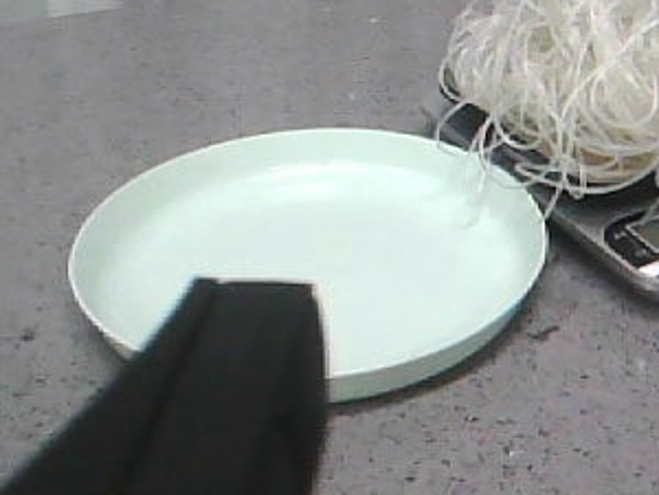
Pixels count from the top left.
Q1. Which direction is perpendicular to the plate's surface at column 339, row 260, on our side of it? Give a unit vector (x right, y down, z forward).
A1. (-0.06, -0.84, -0.54)

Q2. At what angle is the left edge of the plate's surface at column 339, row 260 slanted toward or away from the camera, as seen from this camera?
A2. Away from the camera by 6 degrees

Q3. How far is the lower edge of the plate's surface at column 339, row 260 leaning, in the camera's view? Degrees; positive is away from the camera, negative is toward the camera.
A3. -56

